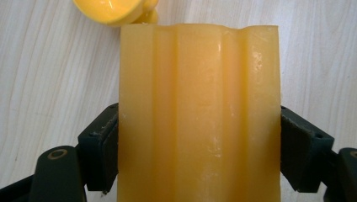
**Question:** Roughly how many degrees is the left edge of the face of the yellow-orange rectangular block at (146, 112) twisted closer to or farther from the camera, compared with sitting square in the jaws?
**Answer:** 0 degrees

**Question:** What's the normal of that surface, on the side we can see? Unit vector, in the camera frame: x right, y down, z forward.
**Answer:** [0.00, -0.02, -1.00]

